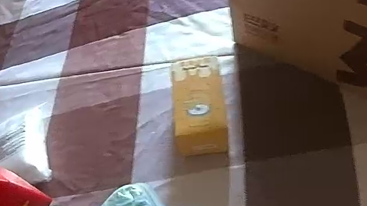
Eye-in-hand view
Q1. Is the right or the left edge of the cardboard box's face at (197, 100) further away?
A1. Left

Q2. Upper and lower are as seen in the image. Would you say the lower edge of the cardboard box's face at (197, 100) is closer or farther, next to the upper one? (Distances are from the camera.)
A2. Closer

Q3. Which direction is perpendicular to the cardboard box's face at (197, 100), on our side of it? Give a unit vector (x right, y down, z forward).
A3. x=-0.17, y=-0.52, z=-0.84

